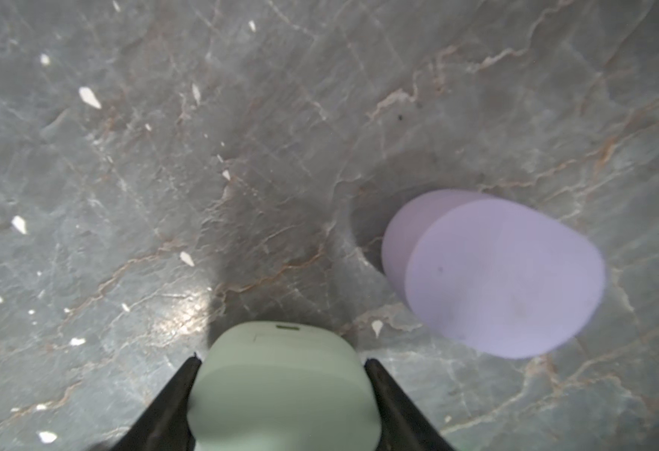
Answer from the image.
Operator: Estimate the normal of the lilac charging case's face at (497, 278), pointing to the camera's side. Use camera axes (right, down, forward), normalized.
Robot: (0.16, 0.27, -0.95)
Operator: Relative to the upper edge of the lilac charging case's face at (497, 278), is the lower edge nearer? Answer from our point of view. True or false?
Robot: false
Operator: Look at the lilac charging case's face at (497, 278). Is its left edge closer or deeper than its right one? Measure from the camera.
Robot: closer
